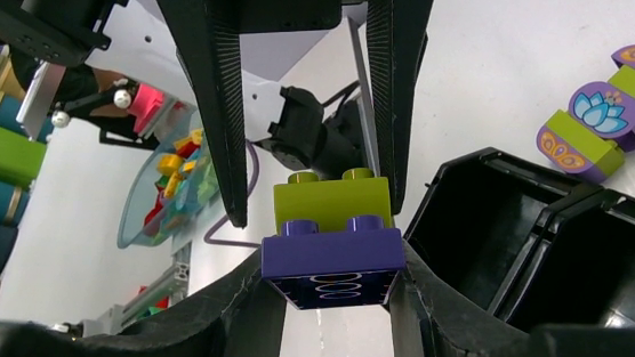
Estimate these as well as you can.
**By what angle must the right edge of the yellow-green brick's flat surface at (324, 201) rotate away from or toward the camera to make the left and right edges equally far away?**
Turn it 2° away from the camera

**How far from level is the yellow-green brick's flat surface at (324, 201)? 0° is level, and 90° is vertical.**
48°

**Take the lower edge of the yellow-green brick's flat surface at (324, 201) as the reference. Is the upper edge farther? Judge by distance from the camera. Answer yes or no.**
Yes

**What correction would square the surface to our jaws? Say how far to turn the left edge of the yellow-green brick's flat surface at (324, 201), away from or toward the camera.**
Turn it 2° away from the camera

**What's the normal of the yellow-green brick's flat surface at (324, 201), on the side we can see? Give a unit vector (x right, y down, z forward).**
[-0.06, -0.28, -0.96]

